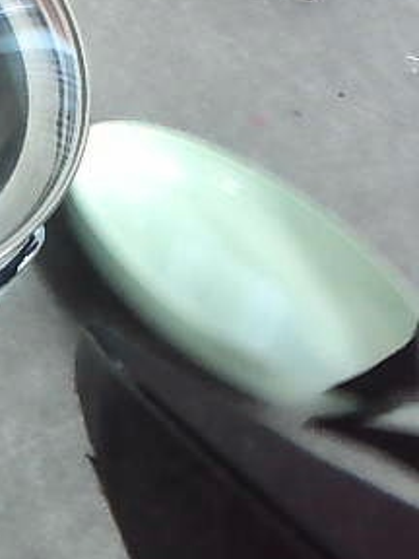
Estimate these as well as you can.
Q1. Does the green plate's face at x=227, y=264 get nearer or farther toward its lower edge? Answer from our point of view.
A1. Nearer.

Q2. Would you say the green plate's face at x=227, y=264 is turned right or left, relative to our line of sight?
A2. Right.

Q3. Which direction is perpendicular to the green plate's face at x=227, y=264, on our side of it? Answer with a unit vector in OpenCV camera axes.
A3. x=0.56, y=-0.46, z=-0.68

